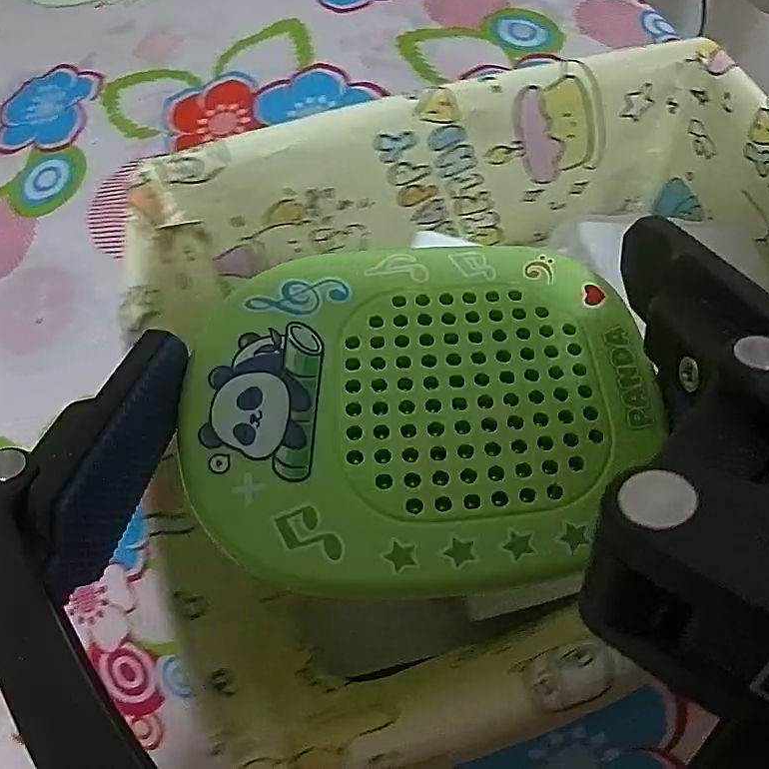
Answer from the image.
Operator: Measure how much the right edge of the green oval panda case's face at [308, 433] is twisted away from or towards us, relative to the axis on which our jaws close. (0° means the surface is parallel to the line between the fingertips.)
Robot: 1° away from us
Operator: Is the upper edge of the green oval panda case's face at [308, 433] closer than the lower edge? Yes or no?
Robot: no
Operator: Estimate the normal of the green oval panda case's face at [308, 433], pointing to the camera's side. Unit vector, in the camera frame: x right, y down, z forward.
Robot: (-0.03, -0.27, -0.96)
